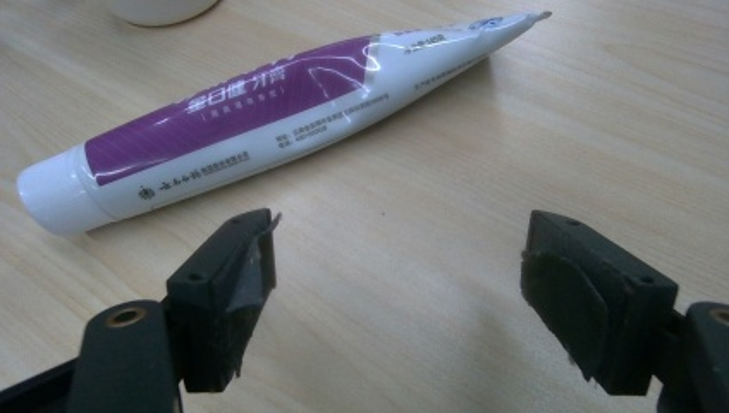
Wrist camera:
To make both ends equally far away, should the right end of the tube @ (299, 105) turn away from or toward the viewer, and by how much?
Turn it toward the viewer by 6 deg
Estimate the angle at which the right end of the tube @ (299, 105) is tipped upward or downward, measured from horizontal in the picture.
Up by 21 deg
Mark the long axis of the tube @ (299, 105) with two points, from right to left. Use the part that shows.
(549, 12) and (27, 209)
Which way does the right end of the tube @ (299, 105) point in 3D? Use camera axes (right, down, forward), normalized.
x=0.91, y=-0.39, z=0.13
